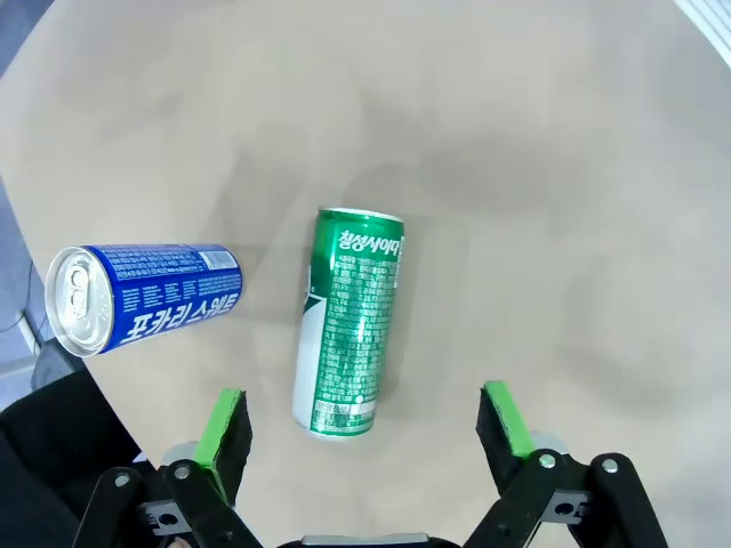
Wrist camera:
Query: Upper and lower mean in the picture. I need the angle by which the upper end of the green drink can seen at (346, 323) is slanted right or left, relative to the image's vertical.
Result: right by 6°
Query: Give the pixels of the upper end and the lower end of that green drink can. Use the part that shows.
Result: (358, 210) and (334, 437)
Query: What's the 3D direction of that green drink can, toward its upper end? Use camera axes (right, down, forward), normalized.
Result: x=0.11, y=-0.99, z=-0.07
